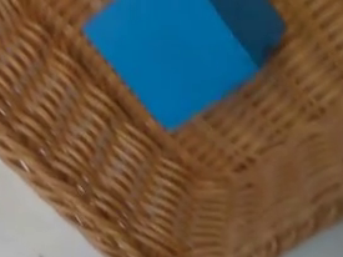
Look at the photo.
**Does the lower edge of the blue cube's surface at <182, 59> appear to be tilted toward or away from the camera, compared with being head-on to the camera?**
Away from the camera.

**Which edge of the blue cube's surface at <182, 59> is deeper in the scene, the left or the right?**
The left edge.

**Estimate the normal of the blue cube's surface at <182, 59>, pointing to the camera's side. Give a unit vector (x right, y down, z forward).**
(-0.31, 0.43, -0.85)

